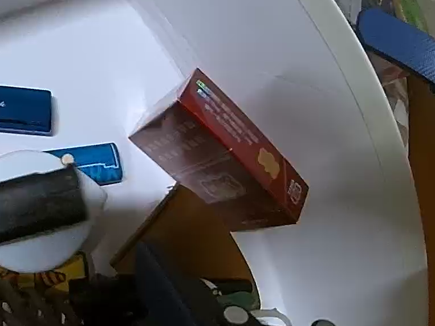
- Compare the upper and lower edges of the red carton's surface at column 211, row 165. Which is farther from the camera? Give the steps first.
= Normal (right, down, forward): [-0.39, 0.74, -0.55]
Result: Lower.
